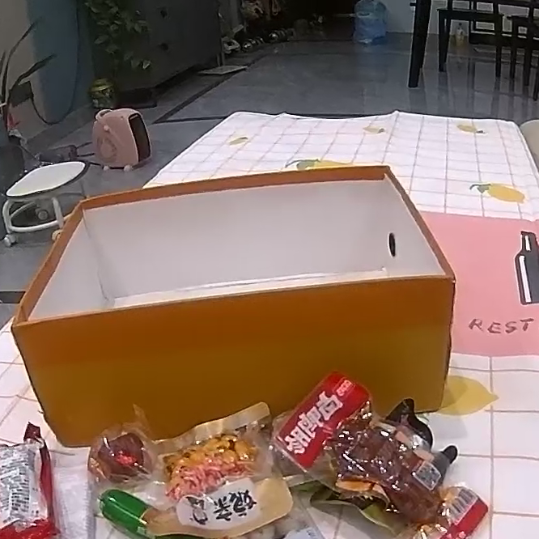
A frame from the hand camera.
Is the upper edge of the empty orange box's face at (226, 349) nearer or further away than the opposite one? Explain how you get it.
Normal (right, down, forward): [0.04, 0.46, -0.89]
Result: nearer

